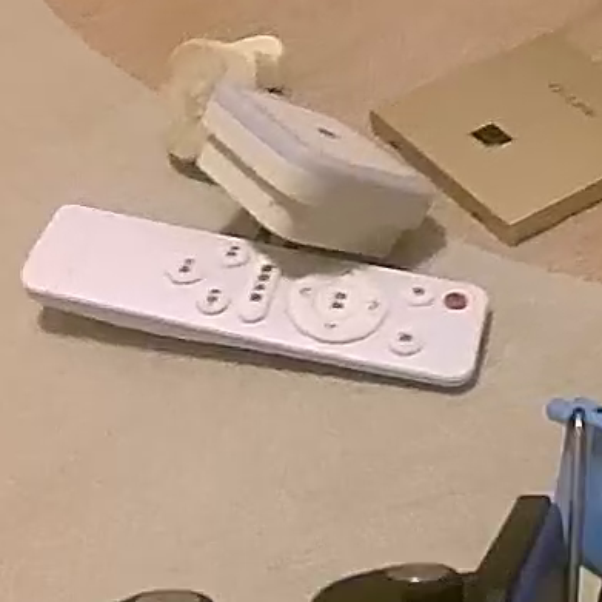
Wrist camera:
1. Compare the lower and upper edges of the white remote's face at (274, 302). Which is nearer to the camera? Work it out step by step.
Normal (right, down, forward): [-0.03, -0.63, -0.77]
Result: The lower edge.
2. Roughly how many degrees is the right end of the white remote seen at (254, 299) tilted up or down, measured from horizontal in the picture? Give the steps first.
Ends: right (483, 344); left (26, 250)
Result: 12° down.
